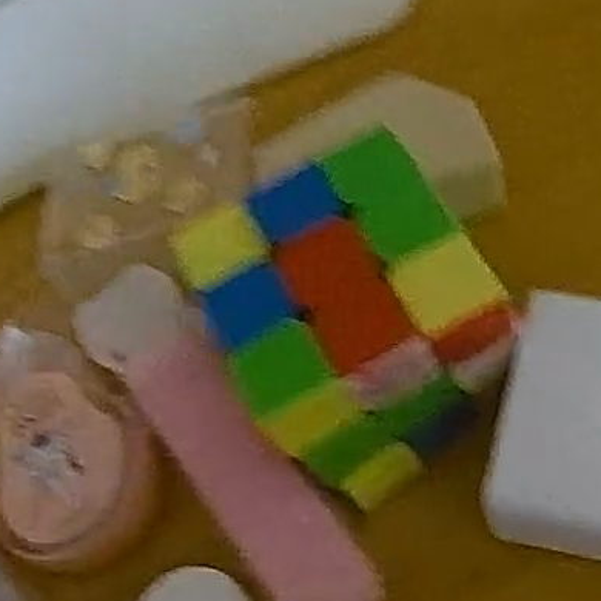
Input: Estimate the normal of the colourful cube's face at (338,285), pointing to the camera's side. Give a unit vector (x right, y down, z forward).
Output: (-0.29, -0.45, -0.84)
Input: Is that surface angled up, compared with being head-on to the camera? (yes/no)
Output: yes
